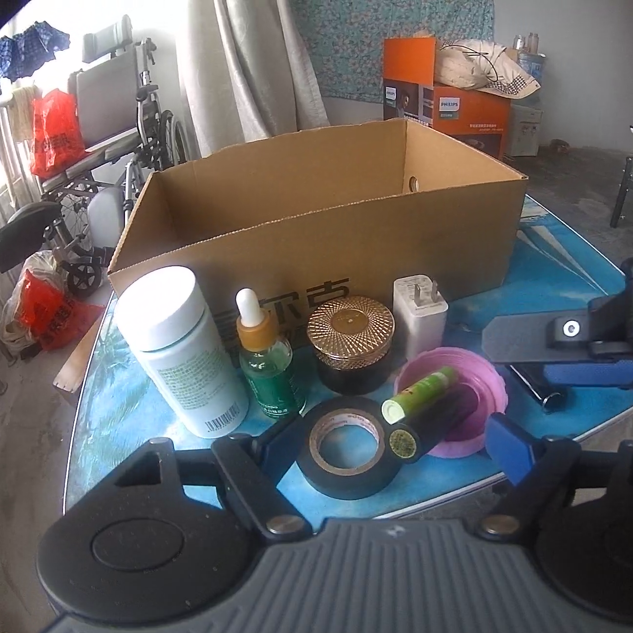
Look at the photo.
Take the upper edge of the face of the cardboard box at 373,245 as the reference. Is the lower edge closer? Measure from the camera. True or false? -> False
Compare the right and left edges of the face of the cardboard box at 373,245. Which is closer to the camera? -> Left
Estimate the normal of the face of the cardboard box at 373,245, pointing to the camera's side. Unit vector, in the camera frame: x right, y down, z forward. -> [0.27, 0.64, -0.72]
